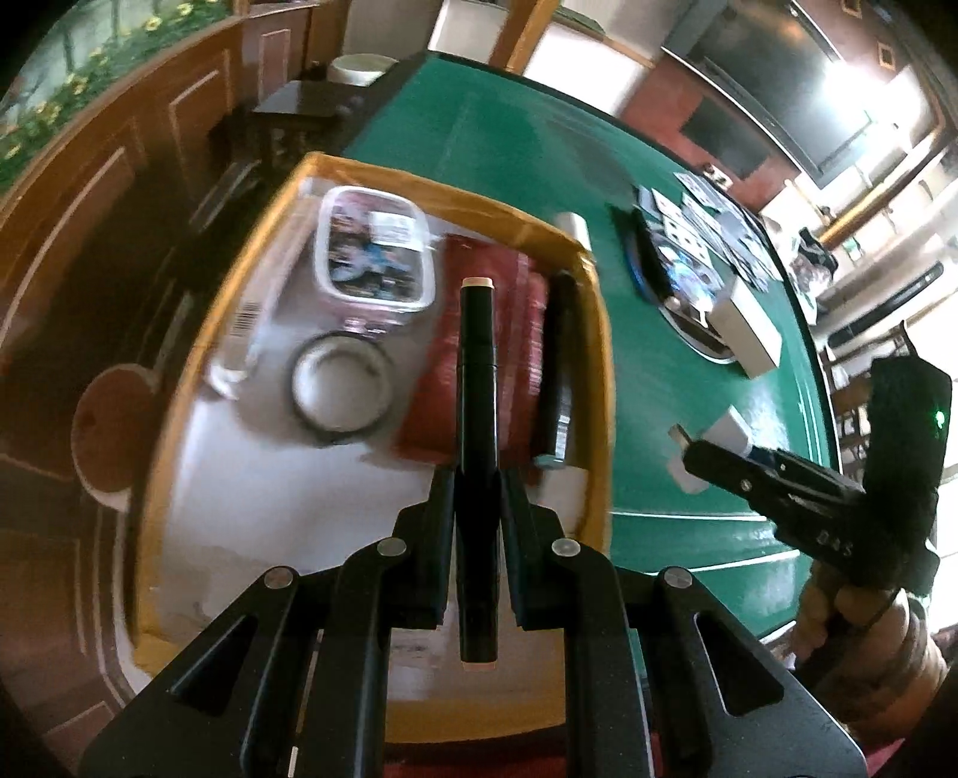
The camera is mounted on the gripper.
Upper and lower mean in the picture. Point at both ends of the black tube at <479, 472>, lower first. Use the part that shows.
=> <480, 663> and <477, 278>
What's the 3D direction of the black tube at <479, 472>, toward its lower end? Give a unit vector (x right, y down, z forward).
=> x=0.01, y=0.95, z=-0.32
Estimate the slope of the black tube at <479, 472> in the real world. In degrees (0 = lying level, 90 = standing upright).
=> 3 degrees.
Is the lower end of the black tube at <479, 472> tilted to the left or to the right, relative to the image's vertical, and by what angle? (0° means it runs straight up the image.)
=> 0 degrees.
